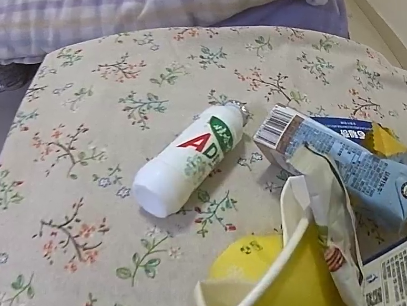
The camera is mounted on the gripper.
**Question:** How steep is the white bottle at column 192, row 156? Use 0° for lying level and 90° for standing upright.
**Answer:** 3°

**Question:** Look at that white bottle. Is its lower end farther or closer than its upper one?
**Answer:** Closer

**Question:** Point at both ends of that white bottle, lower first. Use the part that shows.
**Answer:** column 142, row 210 and column 243, row 105

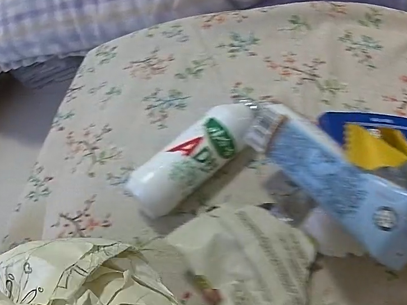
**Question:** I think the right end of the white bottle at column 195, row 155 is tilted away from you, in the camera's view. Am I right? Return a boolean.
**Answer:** True

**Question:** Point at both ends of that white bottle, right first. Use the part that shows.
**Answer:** column 252, row 106 and column 138, row 205

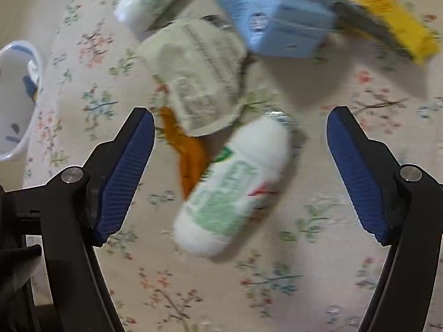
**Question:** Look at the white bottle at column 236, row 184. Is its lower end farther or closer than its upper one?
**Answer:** Farther

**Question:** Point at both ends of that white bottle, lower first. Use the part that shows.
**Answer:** column 184, row 250 and column 284, row 114

